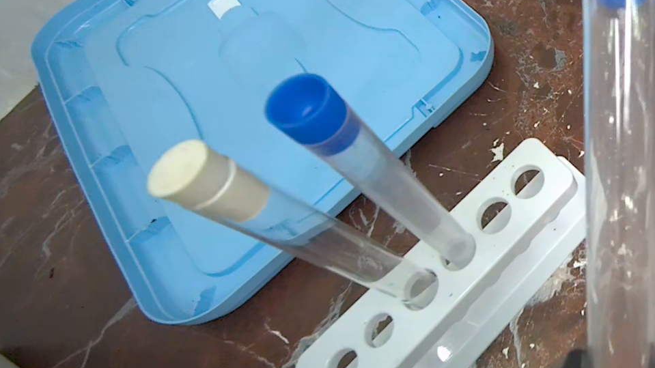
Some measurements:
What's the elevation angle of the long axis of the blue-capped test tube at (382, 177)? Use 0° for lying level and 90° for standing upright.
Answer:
87°
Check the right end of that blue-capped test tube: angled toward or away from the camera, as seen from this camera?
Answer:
away
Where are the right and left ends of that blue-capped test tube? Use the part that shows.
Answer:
(471, 259) and (280, 84)
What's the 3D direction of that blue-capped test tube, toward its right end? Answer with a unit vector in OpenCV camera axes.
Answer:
[0.52, 0.44, 0.73]
